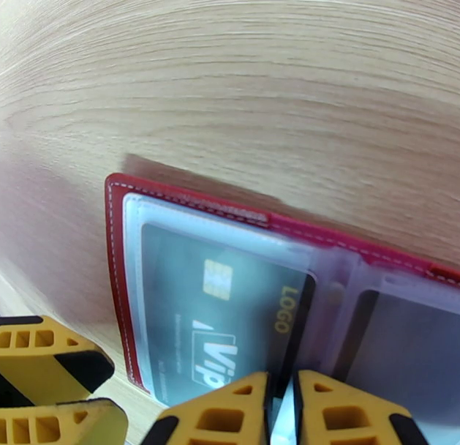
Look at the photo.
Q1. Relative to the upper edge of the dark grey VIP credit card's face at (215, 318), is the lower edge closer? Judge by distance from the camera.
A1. No

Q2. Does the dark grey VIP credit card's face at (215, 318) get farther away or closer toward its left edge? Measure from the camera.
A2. Farther away

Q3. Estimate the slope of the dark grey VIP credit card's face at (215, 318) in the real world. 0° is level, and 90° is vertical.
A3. 2°

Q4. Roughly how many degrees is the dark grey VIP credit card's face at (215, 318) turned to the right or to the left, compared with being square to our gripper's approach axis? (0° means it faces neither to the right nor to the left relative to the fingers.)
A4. Left by 17°

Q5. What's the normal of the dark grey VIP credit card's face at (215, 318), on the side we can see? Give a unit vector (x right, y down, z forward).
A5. [-0.43, 0.25, -0.87]

